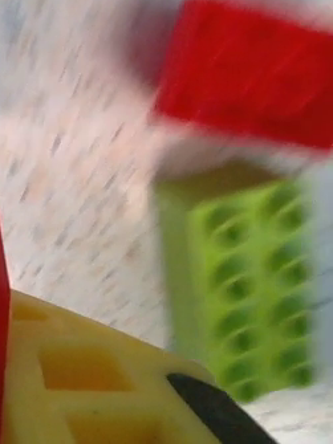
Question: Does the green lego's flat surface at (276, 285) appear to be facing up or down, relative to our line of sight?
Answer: down

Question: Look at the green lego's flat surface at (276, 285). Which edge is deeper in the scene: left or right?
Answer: right

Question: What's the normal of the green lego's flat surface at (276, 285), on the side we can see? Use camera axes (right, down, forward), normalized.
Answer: [0.49, 0.37, -0.79]

